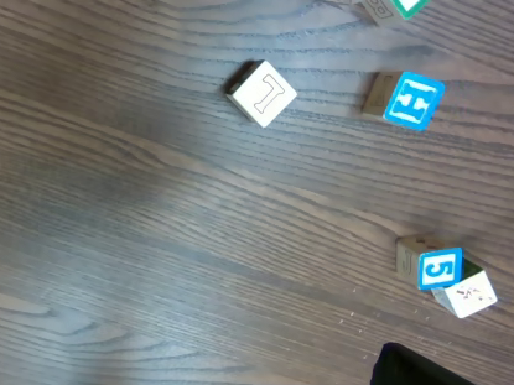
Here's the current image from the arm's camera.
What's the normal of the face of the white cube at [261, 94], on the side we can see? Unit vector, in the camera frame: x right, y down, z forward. x=0.20, y=0.27, z=-0.94
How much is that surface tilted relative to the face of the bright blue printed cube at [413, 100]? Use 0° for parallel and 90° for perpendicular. 1°
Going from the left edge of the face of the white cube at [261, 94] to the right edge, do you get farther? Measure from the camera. yep
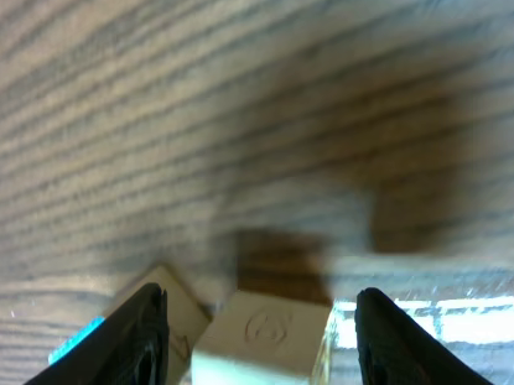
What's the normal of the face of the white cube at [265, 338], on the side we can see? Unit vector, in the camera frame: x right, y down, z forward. x=0.01, y=-0.91, z=-0.42
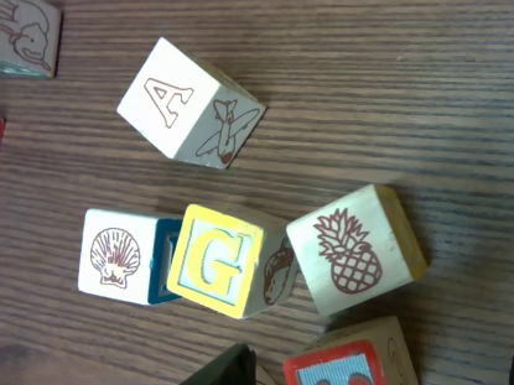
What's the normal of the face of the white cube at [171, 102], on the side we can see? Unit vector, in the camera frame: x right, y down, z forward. x=-0.51, y=-0.05, z=-0.86
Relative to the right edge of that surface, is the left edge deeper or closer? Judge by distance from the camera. deeper
